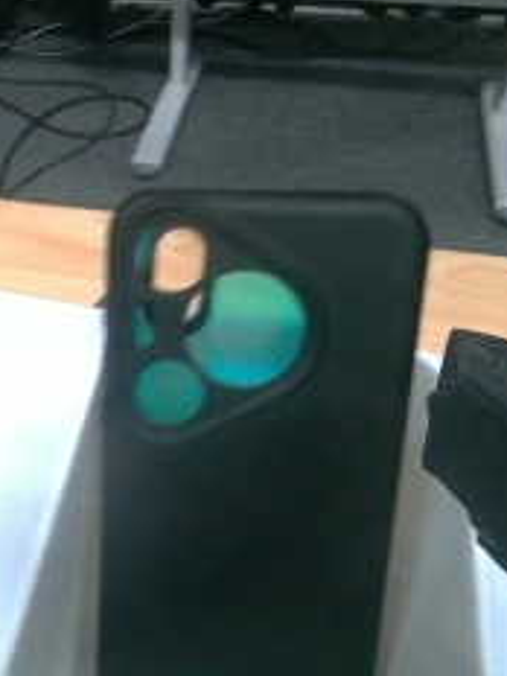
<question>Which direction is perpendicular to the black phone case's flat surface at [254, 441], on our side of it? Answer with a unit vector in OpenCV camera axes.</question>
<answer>(0.12, 0.21, -0.97)</answer>
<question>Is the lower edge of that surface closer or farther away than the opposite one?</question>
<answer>Farther away.</answer>
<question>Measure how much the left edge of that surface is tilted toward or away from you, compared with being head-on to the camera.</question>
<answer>7° toward.</answer>
